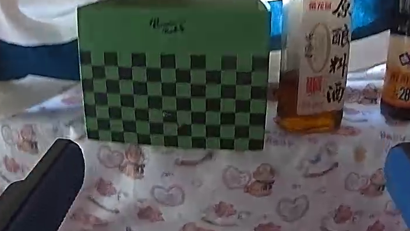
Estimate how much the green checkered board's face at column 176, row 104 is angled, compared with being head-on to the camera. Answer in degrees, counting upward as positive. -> -23
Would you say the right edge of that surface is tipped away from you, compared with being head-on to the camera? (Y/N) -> N
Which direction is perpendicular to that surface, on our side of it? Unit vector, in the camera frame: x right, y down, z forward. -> [-0.08, 0.42, -0.90]
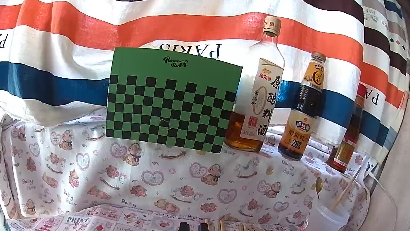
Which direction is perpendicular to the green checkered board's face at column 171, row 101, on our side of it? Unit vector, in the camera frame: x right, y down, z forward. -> [0.10, 0.21, -0.97]
